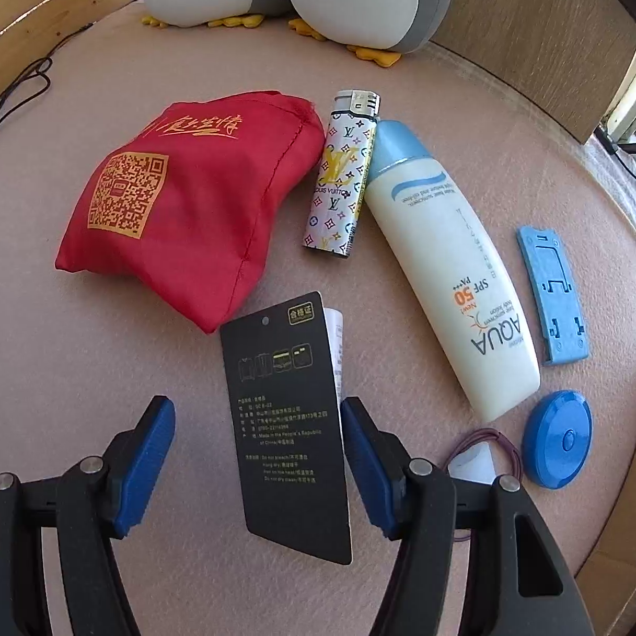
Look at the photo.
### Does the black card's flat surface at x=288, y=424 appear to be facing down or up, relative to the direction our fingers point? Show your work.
Normal (right, down, forward): (-0.45, -0.15, -0.88)
Fingers: (-0.19, -0.25, 0.95)
Result: up

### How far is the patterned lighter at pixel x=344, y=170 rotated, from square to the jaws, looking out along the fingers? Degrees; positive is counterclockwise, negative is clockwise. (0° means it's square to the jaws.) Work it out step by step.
Ends: upper x=359, y=88; lower x=325, y=252
Axis, lower to upper (right, down, forward): (0.26, -0.96, -0.13)
Fingers: (-0.19, -0.25, 0.95)
Result: -13

